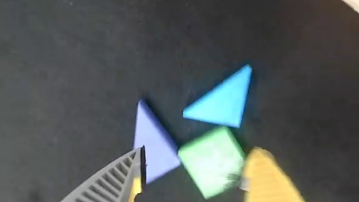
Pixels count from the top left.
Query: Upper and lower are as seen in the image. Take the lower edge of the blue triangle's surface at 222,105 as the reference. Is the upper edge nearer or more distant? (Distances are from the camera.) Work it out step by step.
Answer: Normal (right, down, forward): x=-0.23, y=0.26, z=-0.94
Result: nearer
